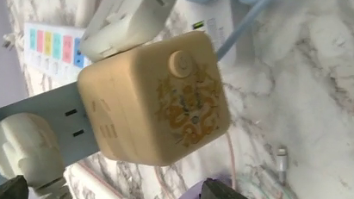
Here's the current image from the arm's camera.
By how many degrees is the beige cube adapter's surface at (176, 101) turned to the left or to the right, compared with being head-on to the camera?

to the right by 39°

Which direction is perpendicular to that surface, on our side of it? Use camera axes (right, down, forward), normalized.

x=0.63, y=-0.05, z=-0.78

